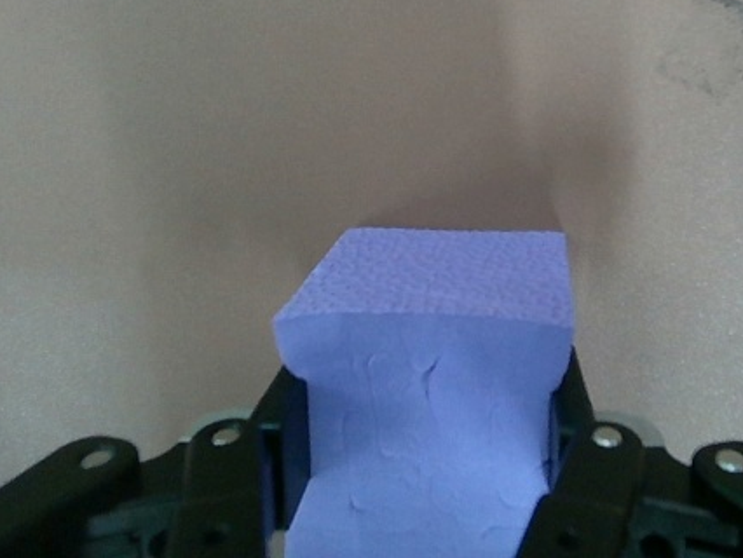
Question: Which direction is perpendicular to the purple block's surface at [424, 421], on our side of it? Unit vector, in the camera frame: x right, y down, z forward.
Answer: [-0.24, 0.40, -0.88]

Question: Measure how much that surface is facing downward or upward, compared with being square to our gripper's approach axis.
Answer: 8° down.

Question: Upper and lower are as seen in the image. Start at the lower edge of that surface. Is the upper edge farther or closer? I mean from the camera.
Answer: Closer.

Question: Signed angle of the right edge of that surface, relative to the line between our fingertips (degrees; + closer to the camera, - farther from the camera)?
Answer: 6

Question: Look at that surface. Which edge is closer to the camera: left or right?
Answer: Right.

